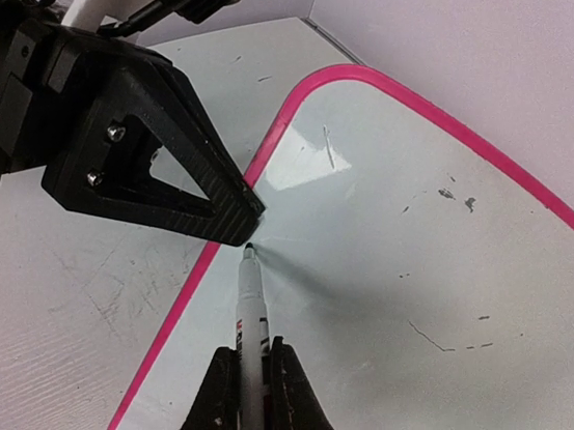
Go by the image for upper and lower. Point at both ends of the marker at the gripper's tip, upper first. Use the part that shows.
column 248, row 247 and column 255, row 429
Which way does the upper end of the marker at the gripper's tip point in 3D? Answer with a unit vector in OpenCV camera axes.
x=-0.12, y=-0.42, z=0.90
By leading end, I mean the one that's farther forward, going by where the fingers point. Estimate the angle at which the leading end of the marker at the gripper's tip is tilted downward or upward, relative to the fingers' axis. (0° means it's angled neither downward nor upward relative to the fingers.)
Downward by 7°
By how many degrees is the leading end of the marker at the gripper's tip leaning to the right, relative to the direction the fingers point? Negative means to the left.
-1
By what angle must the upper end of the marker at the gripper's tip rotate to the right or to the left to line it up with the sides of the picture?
Turn it to the right by 2°
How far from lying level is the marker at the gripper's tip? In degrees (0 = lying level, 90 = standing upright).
34°
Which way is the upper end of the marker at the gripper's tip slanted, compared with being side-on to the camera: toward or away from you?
Away from me
